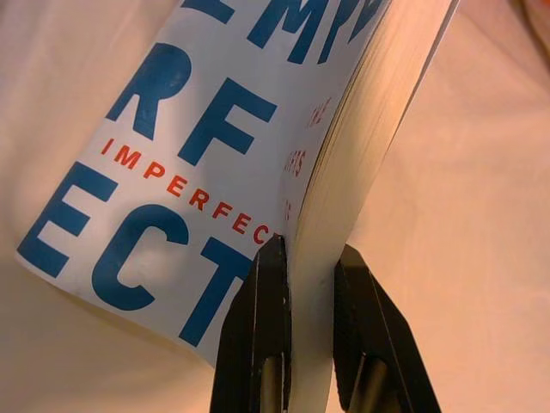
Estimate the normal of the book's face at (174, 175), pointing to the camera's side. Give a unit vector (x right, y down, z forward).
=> (0.10, -0.15, -0.98)
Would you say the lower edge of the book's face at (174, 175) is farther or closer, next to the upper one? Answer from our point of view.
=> closer
